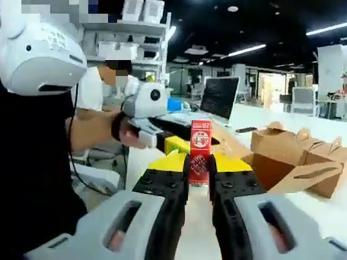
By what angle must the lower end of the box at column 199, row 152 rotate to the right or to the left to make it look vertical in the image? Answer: turn it to the right by 4 degrees
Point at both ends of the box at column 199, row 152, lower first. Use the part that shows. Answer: column 197, row 185 and column 202, row 120
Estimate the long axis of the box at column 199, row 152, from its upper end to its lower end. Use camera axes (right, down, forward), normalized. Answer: [-0.11, 0.99, -0.09]
